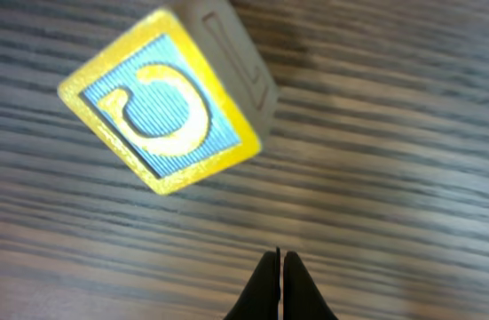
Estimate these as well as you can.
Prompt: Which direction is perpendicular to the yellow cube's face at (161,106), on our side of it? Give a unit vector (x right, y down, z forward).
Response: [-0.23, 0.55, -0.80]

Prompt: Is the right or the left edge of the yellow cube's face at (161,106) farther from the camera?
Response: the left edge

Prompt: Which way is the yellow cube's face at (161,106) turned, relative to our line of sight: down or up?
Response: down

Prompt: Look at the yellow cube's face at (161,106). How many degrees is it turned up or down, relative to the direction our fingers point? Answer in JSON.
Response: {"direction": "down", "degrees": 9}

